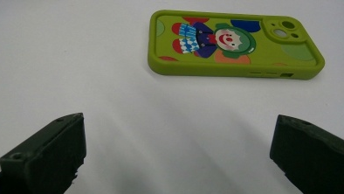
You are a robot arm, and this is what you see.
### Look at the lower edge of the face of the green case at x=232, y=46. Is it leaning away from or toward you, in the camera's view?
Toward me

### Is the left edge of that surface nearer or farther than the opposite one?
Nearer

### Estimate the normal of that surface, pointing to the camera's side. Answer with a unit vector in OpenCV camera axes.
x=0.10, y=-0.56, z=-0.83

